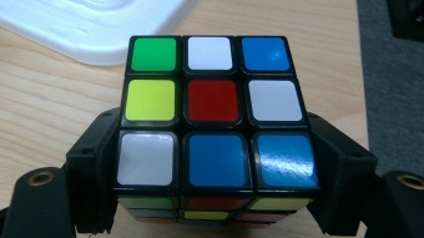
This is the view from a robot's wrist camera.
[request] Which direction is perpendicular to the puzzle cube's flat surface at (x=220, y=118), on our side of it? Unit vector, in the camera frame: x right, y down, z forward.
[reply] x=0.12, y=-0.42, z=-0.90
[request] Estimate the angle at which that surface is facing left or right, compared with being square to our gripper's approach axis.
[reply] 0 degrees.
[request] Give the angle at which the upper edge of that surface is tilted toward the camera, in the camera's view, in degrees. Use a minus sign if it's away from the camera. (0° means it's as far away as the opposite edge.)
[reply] -25
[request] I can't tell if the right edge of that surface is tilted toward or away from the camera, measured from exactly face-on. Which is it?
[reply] Away.
